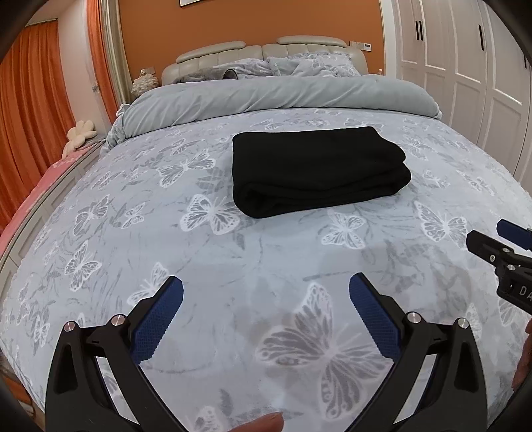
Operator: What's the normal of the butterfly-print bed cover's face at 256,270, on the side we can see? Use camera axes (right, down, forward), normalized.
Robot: x=-0.11, y=-0.74, z=-0.67
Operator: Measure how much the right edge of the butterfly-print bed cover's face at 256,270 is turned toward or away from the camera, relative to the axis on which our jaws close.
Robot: Toward by 8 deg.
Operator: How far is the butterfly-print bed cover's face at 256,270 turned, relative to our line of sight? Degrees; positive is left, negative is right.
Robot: 10
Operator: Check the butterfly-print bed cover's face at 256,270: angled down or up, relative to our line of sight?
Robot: Up.
